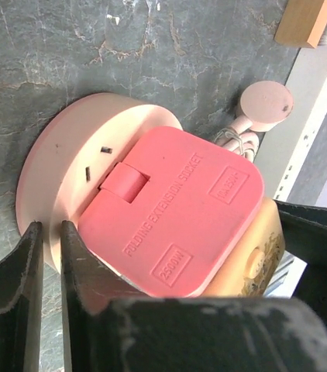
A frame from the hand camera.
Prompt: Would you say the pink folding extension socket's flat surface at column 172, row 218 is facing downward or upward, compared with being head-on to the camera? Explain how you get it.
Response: Normal (right, down, forward): [-0.06, -0.37, -0.93]
Result: Up.

